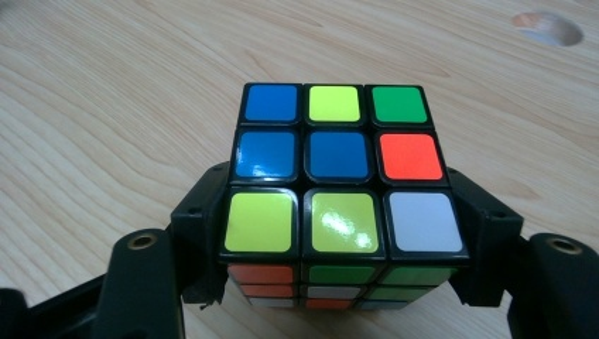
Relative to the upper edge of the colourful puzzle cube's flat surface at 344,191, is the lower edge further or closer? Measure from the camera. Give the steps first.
Normal (right, down, forward): [-0.01, -0.53, -0.85]
Result: Closer
